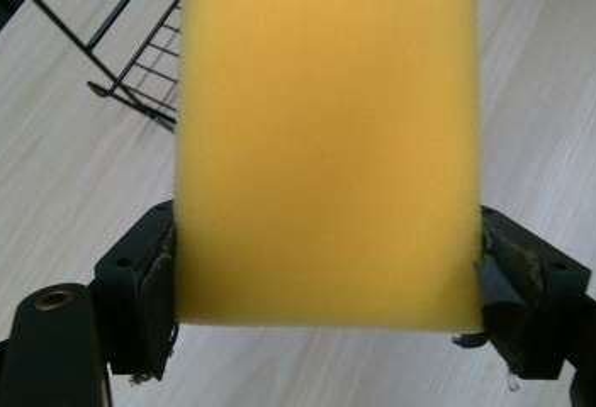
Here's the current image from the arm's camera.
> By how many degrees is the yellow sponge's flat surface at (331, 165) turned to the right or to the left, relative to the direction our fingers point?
2 degrees to the left
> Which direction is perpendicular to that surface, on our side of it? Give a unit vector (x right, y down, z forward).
[0.00, -0.05, -1.00]
